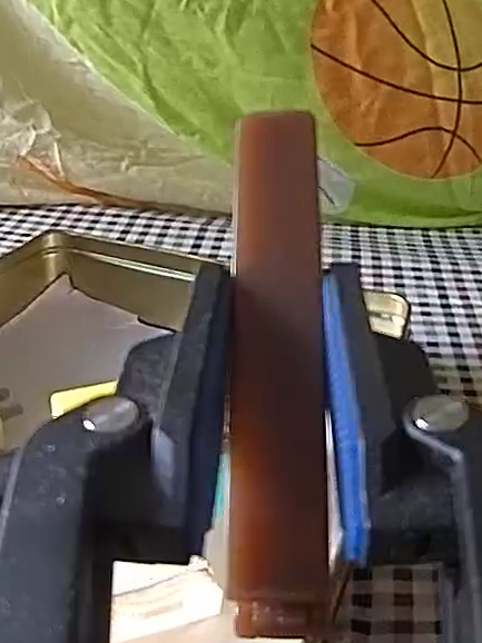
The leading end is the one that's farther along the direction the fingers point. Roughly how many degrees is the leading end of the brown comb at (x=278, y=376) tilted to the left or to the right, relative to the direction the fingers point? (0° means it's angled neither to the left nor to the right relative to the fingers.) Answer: 0°
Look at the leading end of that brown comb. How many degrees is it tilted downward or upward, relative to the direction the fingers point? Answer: 36° up
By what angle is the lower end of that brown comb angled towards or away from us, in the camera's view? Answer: 19° towards
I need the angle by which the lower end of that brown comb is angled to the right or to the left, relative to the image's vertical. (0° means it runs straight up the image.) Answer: 0°
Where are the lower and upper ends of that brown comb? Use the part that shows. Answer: (x=278, y=637) and (x=277, y=112)
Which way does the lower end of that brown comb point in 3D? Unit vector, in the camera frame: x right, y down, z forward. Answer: (-0.03, 0.93, -0.36)
